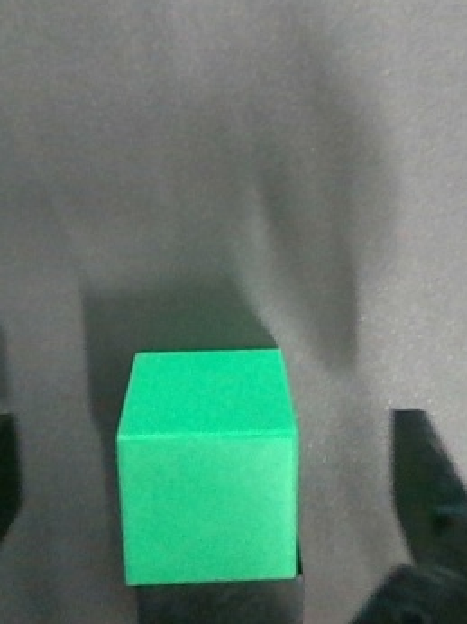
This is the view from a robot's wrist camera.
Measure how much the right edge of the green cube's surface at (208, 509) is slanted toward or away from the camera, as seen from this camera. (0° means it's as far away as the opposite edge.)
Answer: 1 deg away from the camera
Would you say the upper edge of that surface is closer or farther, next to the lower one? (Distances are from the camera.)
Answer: Closer
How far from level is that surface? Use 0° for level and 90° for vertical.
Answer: 3 deg
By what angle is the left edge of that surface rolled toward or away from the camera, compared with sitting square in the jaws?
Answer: 4 deg toward the camera
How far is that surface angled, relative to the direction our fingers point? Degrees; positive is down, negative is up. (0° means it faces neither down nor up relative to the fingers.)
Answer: 7
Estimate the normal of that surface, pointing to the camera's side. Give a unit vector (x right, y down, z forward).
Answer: (0.04, 0.36, -0.93)
